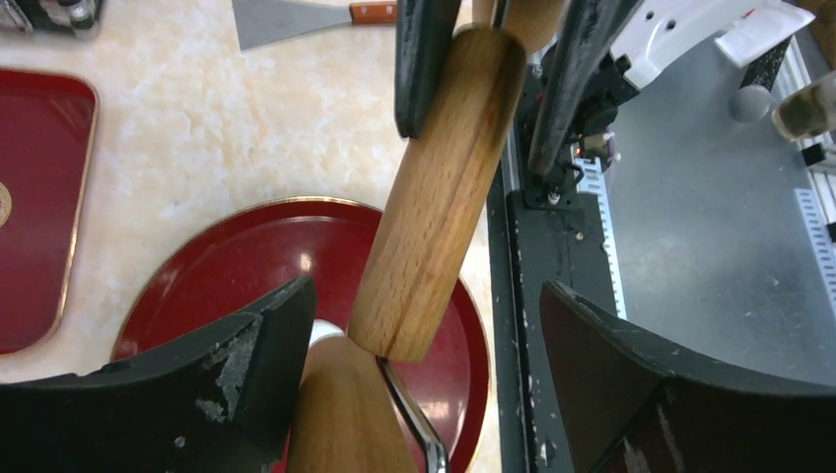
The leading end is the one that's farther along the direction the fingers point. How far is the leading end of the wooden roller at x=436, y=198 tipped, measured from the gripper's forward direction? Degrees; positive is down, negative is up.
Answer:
-42
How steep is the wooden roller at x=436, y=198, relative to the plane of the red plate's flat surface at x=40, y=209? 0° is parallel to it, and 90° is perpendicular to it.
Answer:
25 deg
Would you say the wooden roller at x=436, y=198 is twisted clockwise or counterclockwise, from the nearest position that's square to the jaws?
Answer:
clockwise
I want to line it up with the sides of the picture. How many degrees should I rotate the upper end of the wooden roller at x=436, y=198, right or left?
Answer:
turn it left by 20 deg
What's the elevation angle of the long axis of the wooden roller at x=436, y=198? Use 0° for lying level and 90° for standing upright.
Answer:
25 deg
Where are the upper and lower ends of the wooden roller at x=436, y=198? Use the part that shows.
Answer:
x=497, y=30 and x=379, y=355
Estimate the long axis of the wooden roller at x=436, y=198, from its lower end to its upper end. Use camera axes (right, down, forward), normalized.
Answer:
(0.34, -0.94, -0.04)
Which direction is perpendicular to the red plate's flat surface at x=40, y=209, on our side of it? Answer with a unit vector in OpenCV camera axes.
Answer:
(0.26, -0.31, -0.91)
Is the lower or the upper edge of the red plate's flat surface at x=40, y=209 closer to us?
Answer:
lower
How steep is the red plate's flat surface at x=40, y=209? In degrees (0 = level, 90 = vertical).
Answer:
0 deg
